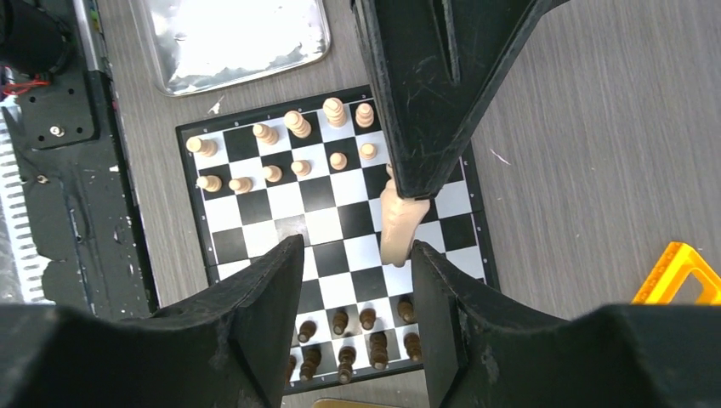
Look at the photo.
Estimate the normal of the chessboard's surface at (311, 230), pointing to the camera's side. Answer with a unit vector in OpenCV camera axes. [-0.02, 0.02, -1.00]
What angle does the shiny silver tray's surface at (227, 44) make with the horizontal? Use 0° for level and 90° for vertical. 0°
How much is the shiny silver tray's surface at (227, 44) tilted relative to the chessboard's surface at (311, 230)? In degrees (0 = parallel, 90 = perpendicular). 0°
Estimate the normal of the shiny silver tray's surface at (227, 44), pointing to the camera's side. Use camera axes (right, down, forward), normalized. [-0.02, 0.01, -1.00]
